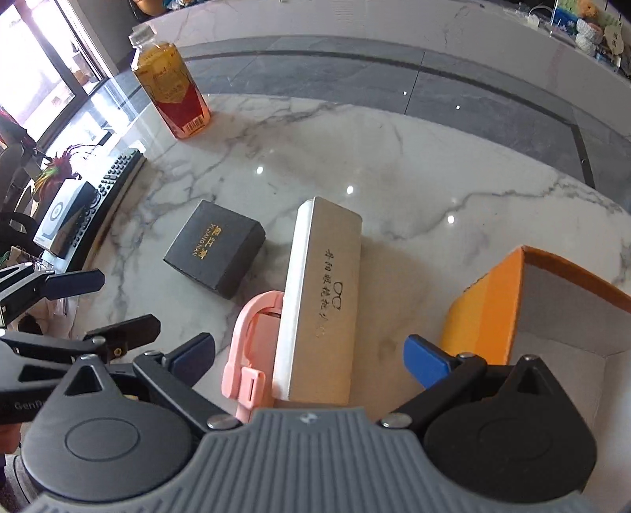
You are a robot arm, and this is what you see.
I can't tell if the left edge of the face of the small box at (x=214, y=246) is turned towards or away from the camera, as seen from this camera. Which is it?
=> Away from the camera
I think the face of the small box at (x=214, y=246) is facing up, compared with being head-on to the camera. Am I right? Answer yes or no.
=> Yes
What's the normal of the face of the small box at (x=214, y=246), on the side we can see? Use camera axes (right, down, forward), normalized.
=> x=-0.13, y=-0.41, z=-0.90
